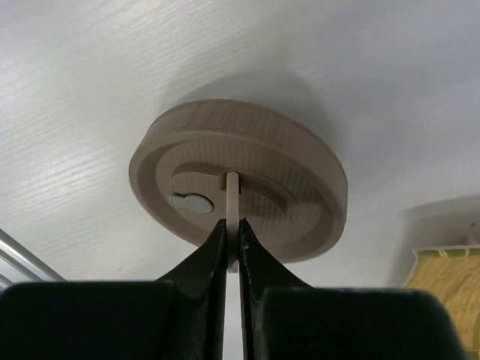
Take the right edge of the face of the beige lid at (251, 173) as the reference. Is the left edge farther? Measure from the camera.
Yes.
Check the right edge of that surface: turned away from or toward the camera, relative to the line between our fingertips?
Toward the camera.
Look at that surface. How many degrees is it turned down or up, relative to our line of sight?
Down by 47°.
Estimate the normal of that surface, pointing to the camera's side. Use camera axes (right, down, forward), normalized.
(-0.20, 0.74, -0.65)
